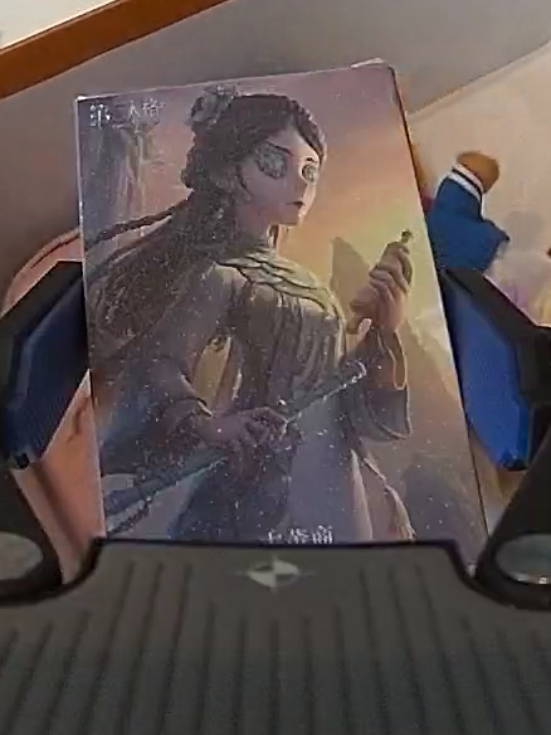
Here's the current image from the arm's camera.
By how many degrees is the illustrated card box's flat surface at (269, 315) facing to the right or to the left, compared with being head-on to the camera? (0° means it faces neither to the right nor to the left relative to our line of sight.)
Right by 1°.
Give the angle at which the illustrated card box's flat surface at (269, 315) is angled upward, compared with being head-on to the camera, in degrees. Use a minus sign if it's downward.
16
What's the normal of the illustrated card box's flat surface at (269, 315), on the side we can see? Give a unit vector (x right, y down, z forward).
(0.02, -0.23, -0.97)
